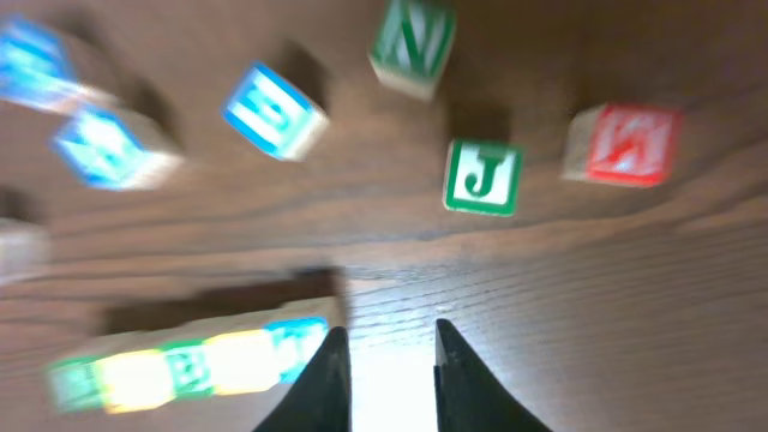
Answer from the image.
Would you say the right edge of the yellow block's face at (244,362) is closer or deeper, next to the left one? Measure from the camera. Closer
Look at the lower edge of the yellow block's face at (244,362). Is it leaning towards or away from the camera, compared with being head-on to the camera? Away
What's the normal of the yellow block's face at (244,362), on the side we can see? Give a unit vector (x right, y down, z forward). [-0.11, 0.11, -0.99]
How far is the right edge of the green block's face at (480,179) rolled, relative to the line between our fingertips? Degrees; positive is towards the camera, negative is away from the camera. 6
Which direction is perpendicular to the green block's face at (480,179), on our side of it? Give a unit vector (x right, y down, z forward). [-0.10, 0.13, -0.99]
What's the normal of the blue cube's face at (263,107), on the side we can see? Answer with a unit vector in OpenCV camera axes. [-0.09, 0.14, -0.99]
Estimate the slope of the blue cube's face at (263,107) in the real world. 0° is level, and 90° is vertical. 1°
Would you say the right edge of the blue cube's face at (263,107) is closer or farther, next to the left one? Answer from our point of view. Closer
